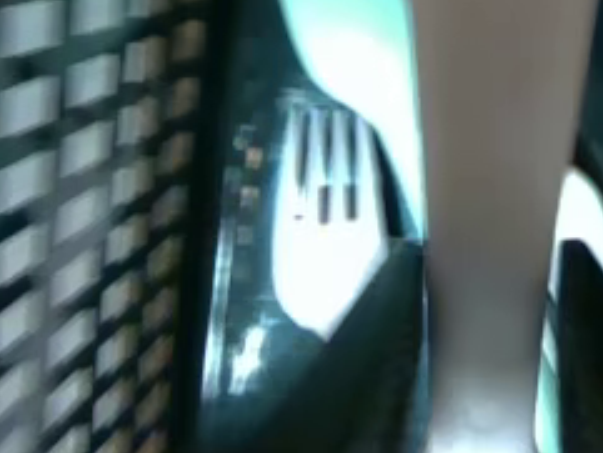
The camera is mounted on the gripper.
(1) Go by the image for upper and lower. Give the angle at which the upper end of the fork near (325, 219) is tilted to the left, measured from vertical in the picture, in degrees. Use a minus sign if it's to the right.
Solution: -3
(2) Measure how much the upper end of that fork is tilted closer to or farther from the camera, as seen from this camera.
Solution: closer by 18°
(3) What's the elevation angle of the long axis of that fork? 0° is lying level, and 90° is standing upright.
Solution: 8°
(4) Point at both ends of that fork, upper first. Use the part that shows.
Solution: (331, 107) and (319, 339)
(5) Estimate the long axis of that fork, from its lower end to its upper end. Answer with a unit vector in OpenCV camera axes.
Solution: [0.02, -0.95, -0.31]
